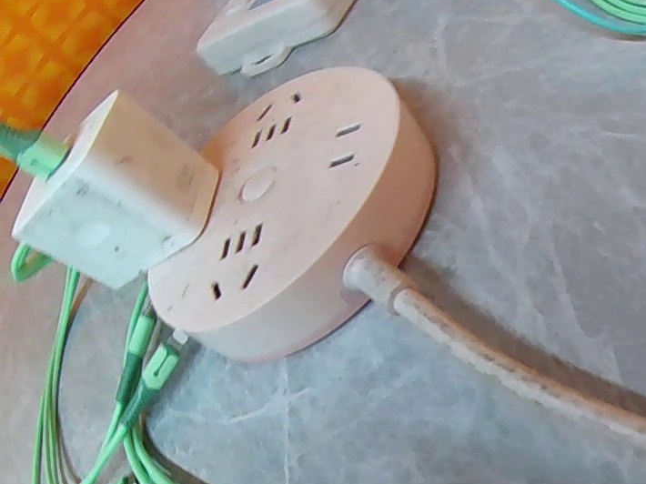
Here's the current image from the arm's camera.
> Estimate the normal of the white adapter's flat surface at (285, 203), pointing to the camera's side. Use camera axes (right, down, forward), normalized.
[-0.54, -0.50, -0.68]
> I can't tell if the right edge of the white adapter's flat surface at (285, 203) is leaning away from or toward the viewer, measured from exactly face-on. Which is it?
toward
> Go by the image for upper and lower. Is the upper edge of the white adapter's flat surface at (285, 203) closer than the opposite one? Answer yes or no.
no
